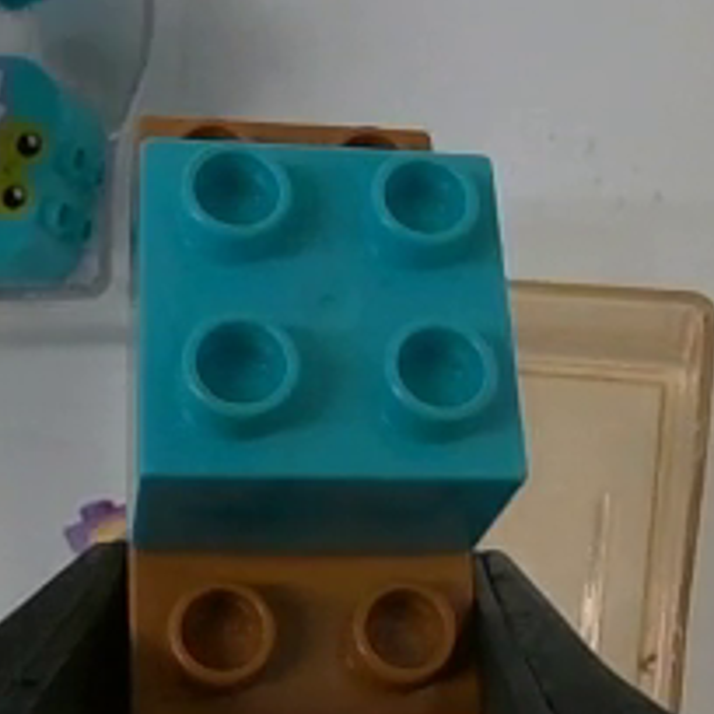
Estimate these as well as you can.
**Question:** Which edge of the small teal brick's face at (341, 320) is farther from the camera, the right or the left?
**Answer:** the right edge

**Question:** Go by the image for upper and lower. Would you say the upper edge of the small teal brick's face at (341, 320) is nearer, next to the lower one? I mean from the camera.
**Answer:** no

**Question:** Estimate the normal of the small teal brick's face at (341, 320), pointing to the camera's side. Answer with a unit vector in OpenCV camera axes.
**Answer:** x=0.16, y=-0.45, z=-0.88

